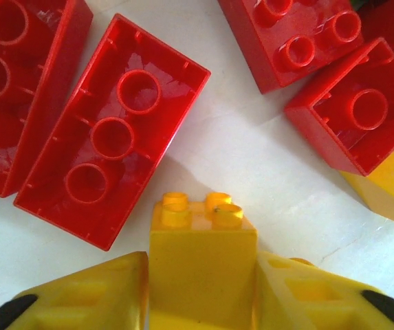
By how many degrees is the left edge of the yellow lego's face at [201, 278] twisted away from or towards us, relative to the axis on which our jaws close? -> 4 degrees towards us.
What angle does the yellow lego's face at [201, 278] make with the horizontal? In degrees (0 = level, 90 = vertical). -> 3 degrees.
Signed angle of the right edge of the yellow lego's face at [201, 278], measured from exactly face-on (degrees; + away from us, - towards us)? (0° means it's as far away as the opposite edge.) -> 6
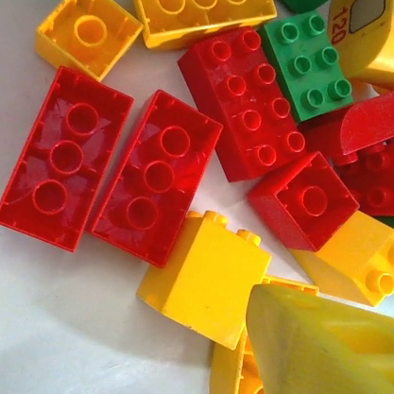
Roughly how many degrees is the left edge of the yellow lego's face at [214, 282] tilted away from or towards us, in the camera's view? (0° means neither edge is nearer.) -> 28 degrees towards us.
